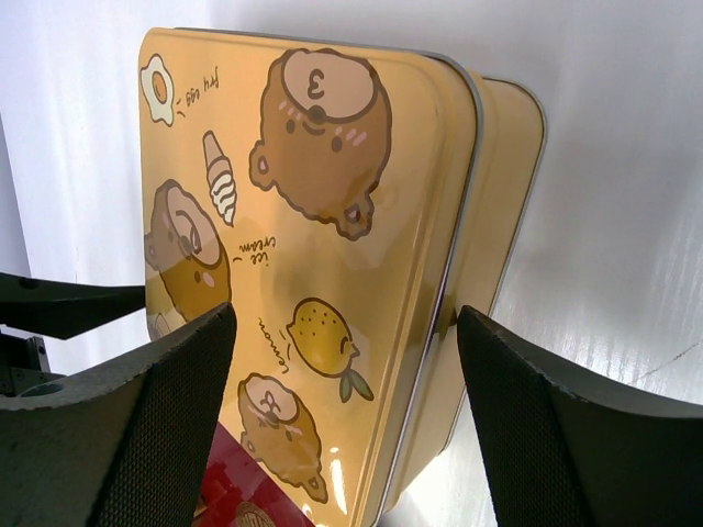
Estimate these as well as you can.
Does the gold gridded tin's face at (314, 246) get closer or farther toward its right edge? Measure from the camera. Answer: Closer.
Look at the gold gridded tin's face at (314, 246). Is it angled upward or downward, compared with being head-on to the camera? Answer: Downward.
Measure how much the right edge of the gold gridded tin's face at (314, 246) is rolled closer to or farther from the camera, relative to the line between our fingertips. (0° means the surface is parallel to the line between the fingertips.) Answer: Closer to the camera by 40°.
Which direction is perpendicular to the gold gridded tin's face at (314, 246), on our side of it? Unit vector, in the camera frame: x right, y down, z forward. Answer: [-0.65, 0.20, -0.73]
